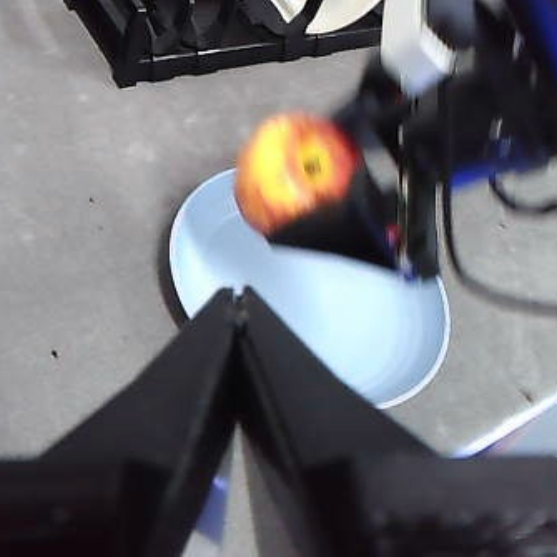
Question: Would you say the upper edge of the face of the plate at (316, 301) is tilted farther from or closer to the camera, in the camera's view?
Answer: farther

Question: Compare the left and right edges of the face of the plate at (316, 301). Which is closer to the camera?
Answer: left

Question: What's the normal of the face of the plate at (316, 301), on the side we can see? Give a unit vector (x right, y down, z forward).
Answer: [0.33, -0.55, -0.76]

